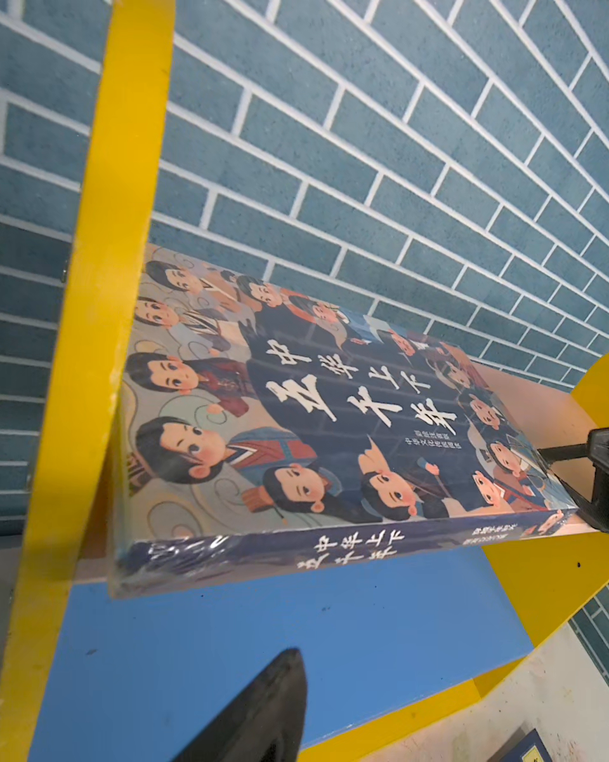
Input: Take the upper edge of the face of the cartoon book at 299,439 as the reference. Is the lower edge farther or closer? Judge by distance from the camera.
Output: Closer
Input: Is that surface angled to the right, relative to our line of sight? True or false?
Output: True
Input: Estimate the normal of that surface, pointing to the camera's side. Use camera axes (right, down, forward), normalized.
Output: x=0.36, y=-0.77, z=-0.53
